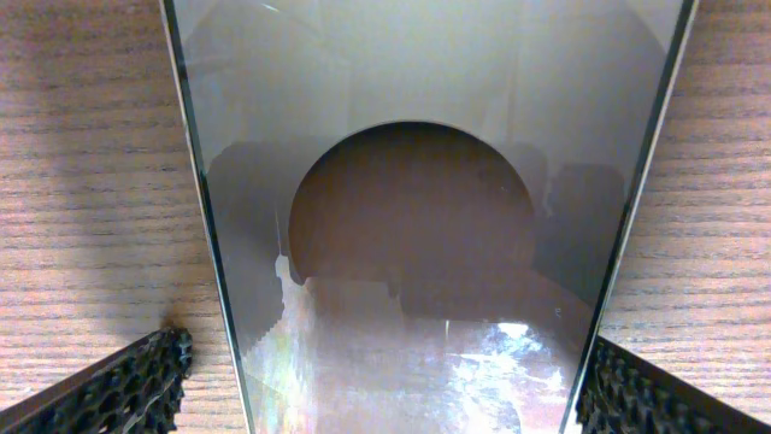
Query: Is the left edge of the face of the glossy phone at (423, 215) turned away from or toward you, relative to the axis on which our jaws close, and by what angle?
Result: 1 degree away from me
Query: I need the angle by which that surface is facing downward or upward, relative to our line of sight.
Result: 24 degrees downward
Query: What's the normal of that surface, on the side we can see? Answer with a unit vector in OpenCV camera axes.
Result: [-0.03, 0.41, -0.91]
